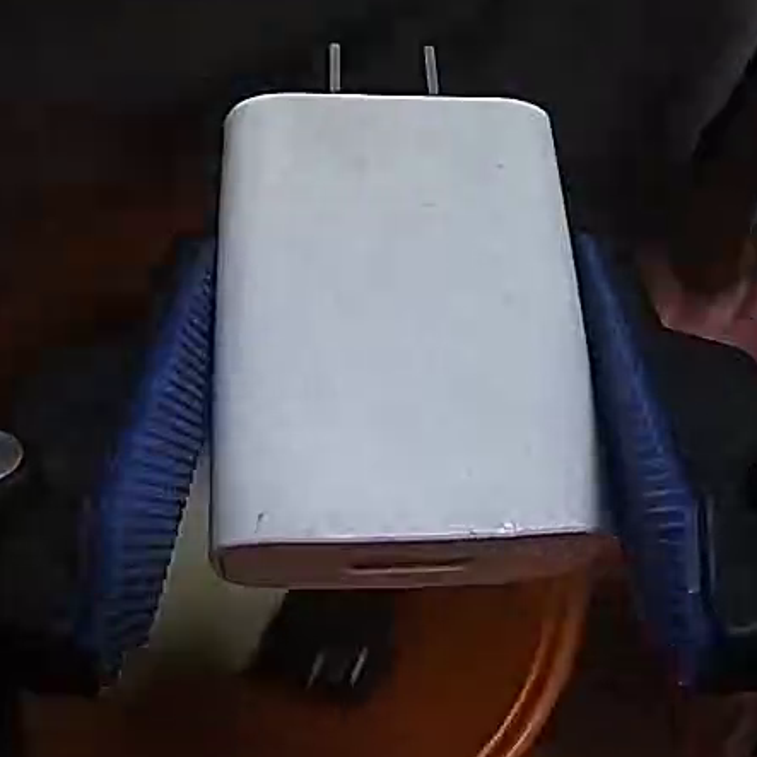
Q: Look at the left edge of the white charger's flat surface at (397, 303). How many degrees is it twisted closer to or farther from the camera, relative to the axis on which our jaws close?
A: 7° closer to the camera
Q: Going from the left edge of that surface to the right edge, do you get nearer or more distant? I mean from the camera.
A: More distant
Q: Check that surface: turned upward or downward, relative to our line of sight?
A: Upward
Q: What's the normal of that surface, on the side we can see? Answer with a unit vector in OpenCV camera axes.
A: [0.12, -0.32, -0.94]
